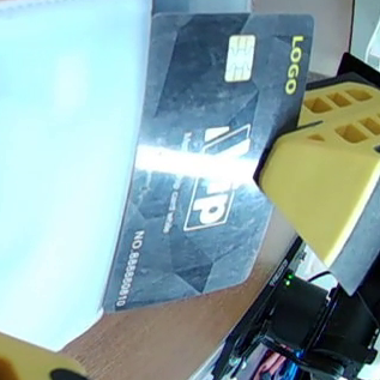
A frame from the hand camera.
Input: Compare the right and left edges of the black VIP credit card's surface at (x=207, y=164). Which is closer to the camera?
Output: left
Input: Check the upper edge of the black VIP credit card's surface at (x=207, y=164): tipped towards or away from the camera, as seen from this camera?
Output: towards
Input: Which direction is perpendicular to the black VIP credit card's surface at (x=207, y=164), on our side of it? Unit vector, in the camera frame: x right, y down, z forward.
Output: [0.42, 0.49, -0.76]
